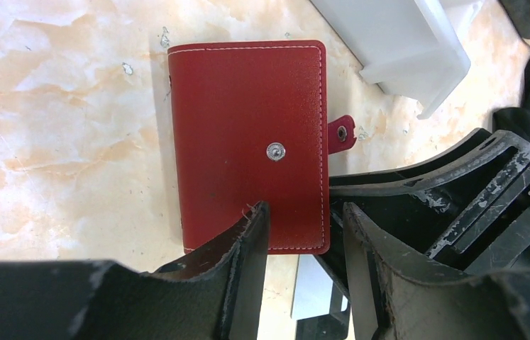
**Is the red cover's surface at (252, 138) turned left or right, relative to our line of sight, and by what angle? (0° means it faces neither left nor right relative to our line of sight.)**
10 deg left

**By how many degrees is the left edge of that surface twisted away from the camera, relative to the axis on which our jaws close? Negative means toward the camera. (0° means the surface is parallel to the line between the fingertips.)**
0

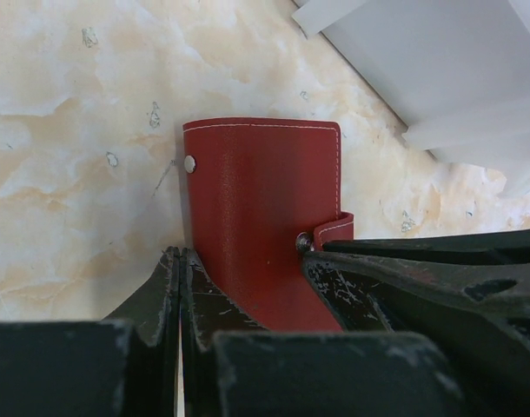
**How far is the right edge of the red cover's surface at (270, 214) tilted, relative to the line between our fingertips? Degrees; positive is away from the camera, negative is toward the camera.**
23

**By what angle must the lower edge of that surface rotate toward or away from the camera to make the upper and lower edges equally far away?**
Turn it 3 deg toward the camera

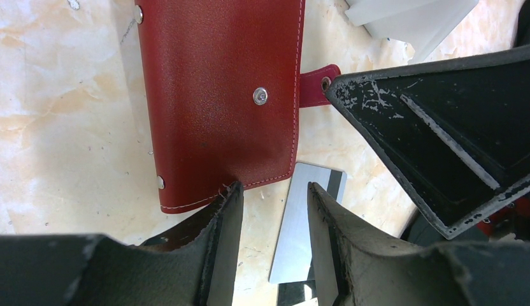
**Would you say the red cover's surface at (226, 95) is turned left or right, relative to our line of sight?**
Right

